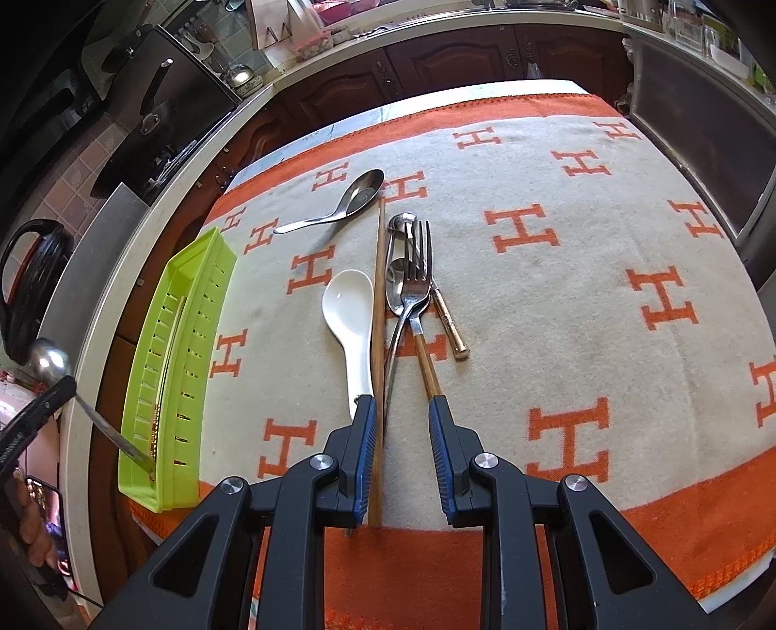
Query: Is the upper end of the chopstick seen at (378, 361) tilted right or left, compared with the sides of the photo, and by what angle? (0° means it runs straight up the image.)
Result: 1° right
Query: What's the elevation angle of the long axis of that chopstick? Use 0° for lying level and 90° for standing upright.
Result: 3°
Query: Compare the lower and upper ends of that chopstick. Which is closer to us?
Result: lower
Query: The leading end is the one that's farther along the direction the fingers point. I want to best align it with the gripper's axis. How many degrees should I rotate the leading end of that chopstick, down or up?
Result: turn it 52° down
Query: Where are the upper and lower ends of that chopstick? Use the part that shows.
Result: (382, 196) and (379, 526)
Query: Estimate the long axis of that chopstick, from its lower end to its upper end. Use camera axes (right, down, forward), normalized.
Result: (0.00, -0.89, 0.46)
